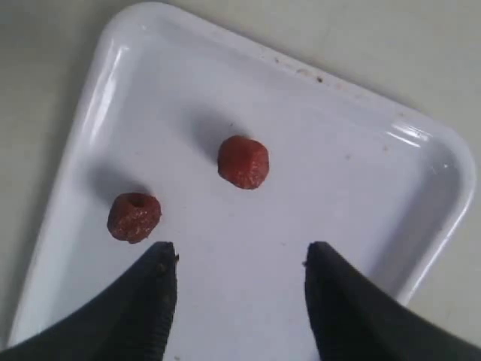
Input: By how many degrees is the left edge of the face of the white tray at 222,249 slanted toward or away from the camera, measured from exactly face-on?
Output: Away from the camera by 15 deg
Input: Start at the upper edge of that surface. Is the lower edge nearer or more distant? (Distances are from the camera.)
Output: More distant
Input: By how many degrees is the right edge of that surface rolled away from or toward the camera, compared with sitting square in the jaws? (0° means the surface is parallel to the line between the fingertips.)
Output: Toward the camera by 12 deg
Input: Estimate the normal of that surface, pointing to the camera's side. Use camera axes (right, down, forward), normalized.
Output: [-0.19, 0.22, -0.96]
